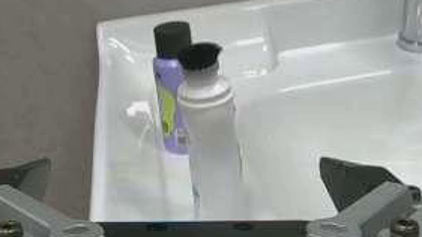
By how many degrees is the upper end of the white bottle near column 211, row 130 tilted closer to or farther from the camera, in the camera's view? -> Closer by 26°
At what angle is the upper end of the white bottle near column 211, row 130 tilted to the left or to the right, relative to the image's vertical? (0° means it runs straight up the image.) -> Left by 7°
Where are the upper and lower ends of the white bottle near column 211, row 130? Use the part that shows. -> column 200, row 43 and column 222, row 220
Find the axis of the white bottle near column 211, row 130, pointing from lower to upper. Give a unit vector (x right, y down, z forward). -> (-0.11, -0.91, -0.41)
